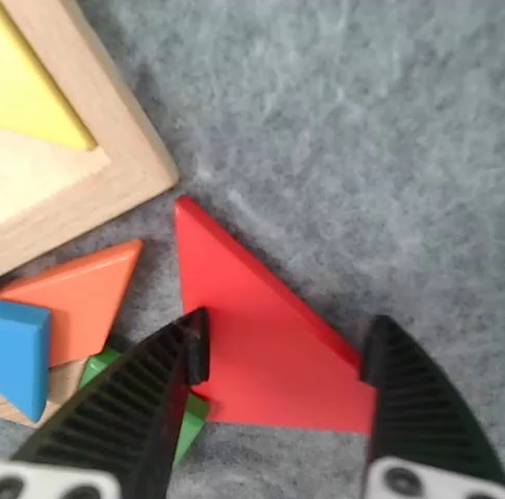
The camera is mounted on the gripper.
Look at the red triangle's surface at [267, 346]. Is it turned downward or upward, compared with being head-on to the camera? Down.
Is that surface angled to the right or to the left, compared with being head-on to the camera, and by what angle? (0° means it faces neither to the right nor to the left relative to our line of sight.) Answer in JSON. {"direction": "left", "degrees": 4}
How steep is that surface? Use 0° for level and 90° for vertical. 6°.
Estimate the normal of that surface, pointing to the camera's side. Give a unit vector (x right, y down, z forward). [-0.08, 0.50, -0.86]
